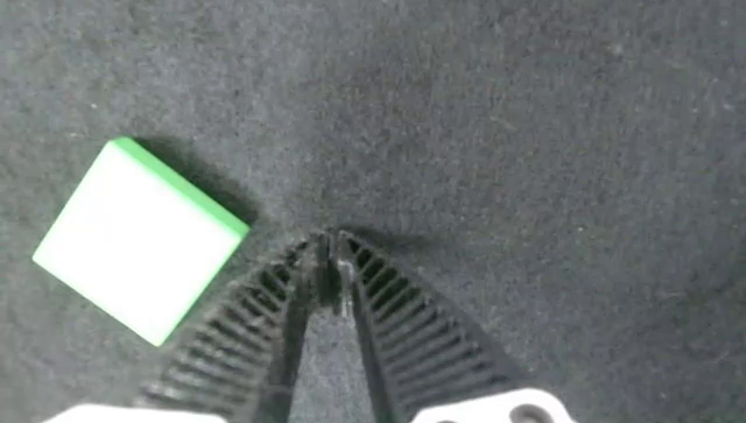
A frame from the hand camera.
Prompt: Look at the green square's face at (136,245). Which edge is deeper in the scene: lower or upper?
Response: The lower edge.

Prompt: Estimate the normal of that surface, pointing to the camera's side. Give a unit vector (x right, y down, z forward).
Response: x=-0.05, y=0.28, z=-0.96

